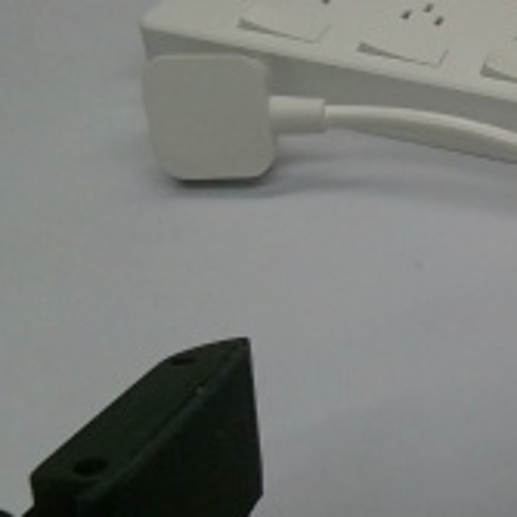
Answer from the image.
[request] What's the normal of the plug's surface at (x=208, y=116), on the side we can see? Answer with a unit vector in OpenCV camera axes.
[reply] x=-0.17, y=0.30, z=-0.94
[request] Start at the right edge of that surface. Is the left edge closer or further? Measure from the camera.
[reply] further
